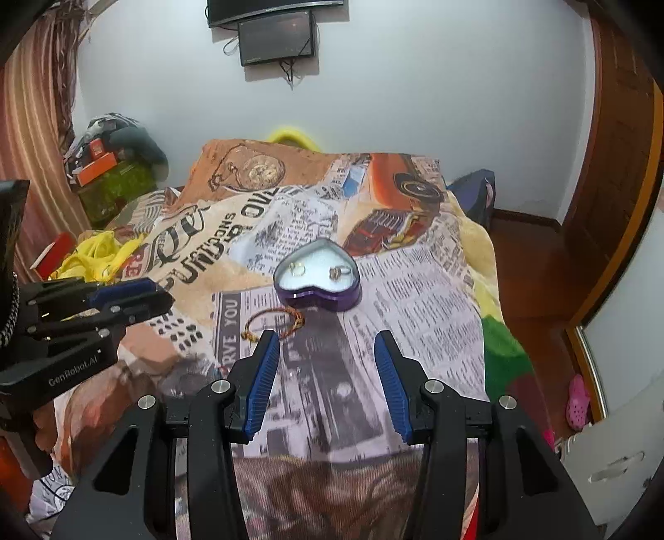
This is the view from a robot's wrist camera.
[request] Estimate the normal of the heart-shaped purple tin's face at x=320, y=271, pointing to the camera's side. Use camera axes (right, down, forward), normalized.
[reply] [-0.10, -0.72, -0.68]
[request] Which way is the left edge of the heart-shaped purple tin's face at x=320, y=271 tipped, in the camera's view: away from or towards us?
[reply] away from us
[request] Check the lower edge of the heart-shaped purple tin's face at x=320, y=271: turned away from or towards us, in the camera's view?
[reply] towards us
